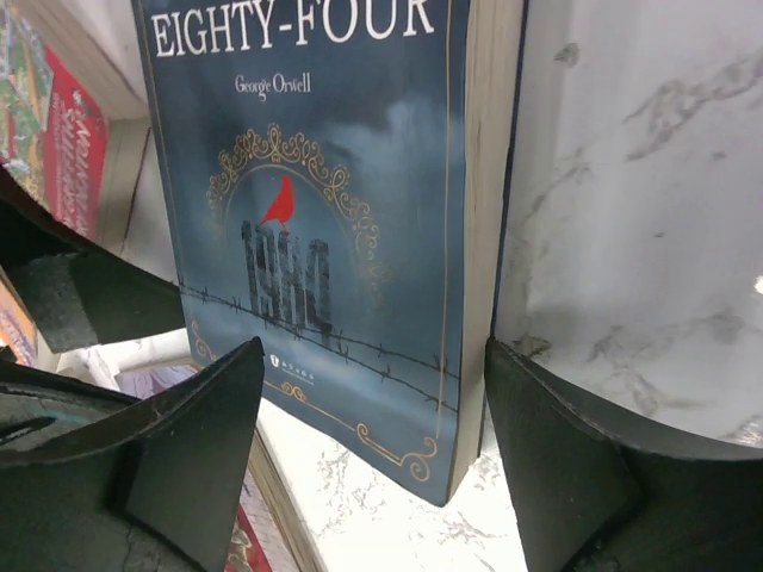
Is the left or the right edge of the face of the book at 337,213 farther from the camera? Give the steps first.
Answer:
Normal (right, down, forward): x=-0.61, y=0.32, z=-0.73
Result: Left
